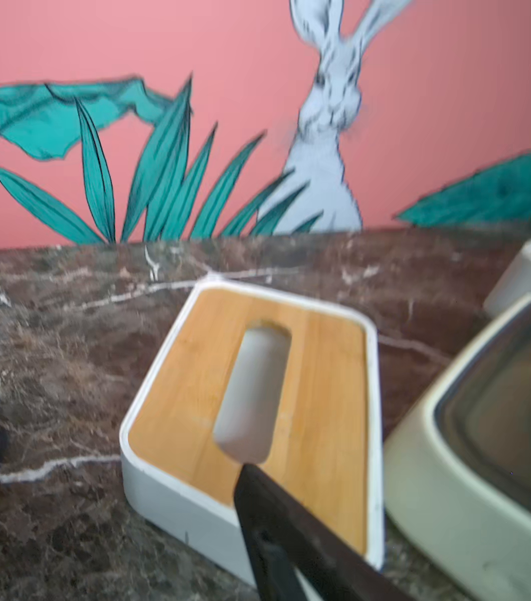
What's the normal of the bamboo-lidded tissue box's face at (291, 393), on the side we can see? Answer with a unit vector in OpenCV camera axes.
(0.19, -0.79, -0.58)
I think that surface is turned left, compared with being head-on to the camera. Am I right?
No
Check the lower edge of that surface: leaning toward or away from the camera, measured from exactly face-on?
Toward
